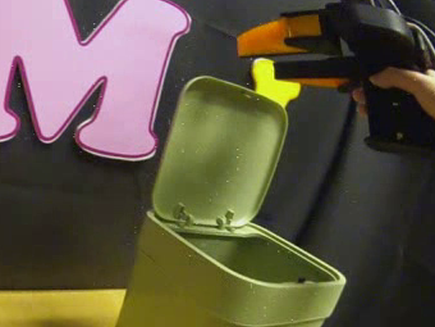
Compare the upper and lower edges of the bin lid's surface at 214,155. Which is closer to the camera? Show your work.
Normal (right, down, forward): x=0.63, y=0.25, z=-0.74
Result: upper
